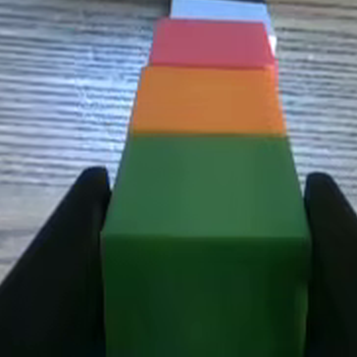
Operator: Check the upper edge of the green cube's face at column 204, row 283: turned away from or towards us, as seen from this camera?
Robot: towards us
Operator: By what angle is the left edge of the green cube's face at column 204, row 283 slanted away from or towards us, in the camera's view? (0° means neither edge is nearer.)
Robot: 1 degree away from us
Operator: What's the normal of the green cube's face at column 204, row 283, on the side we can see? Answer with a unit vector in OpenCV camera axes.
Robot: x=-0.06, y=0.42, z=-0.91
